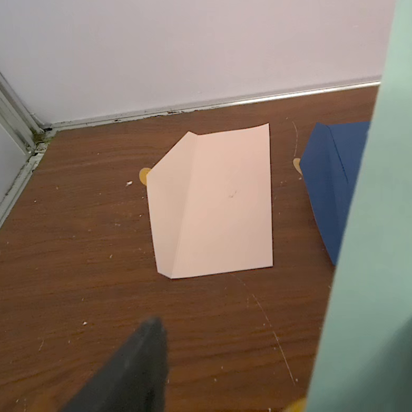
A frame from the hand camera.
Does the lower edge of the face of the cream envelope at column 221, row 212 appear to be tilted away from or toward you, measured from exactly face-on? toward
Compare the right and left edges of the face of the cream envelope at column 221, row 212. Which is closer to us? right
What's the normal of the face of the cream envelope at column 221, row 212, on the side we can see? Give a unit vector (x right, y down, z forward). (-0.26, -0.62, -0.74)
